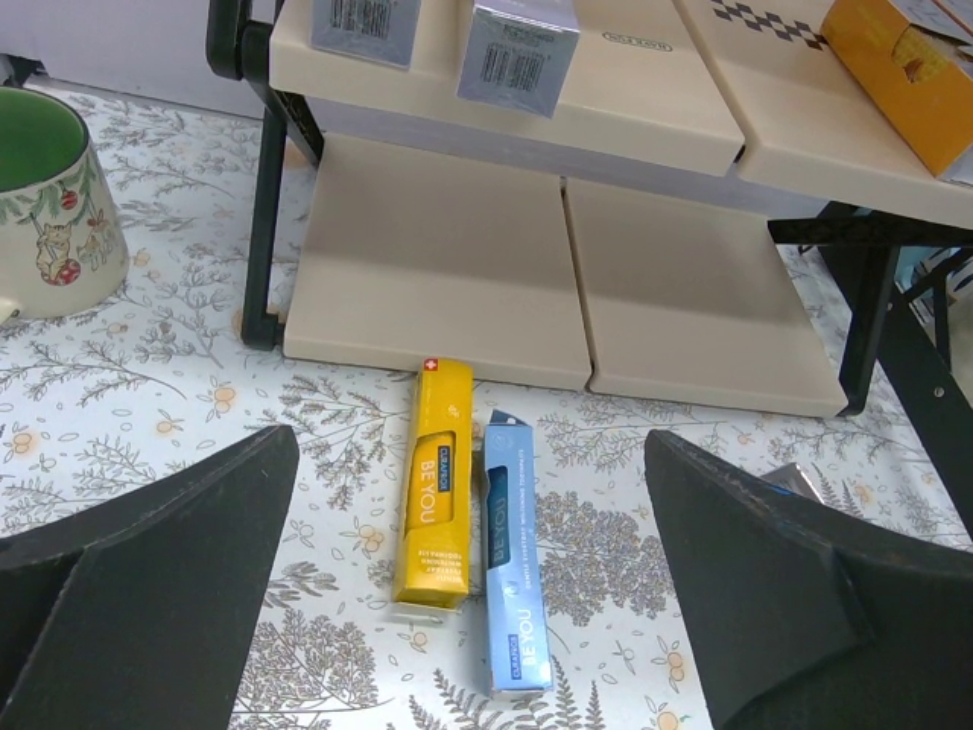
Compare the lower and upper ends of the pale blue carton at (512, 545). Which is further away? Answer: The upper end.
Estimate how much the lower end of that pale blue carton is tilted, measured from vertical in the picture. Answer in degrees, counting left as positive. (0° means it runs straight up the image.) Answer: -4
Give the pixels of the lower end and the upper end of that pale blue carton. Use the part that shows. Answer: (523, 696) and (502, 410)
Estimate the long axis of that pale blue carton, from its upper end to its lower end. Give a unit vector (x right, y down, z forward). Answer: (0.05, 0.81, -0.59)
